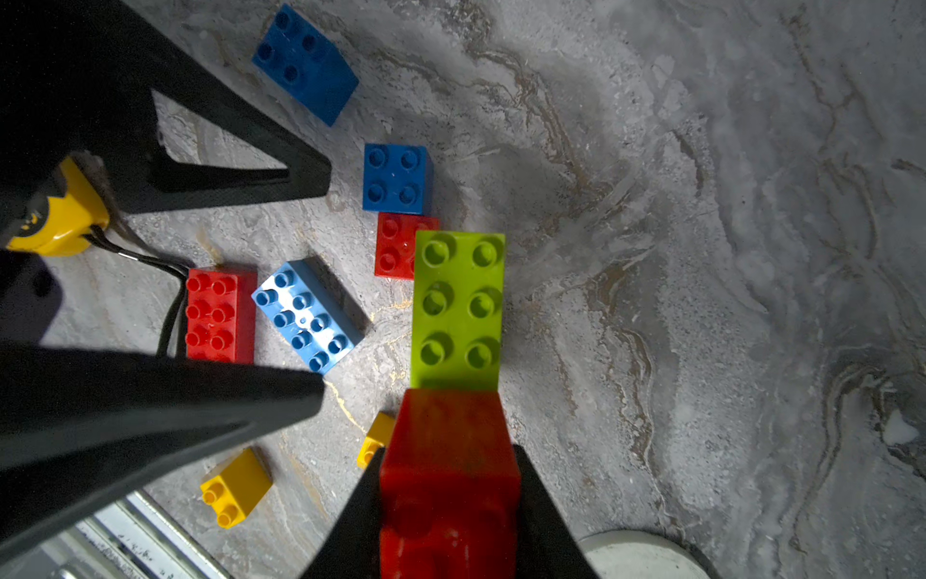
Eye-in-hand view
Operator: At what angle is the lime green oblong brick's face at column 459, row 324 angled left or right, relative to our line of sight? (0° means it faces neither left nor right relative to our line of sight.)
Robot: left by 2°
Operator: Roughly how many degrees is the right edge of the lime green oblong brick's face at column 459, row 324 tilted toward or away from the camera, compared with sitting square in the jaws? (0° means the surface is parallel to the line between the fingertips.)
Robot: toward the camera by 3°
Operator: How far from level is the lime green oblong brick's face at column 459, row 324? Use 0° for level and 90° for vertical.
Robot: 6°
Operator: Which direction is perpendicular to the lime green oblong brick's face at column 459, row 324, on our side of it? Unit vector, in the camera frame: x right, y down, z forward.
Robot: x=-0.02, y=0.03, z=-1.00
